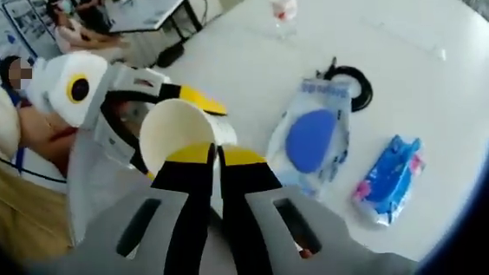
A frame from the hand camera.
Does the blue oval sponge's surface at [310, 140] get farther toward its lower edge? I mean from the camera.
no
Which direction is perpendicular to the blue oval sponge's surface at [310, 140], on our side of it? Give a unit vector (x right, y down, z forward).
[-0.25, -0.32, -0.92]
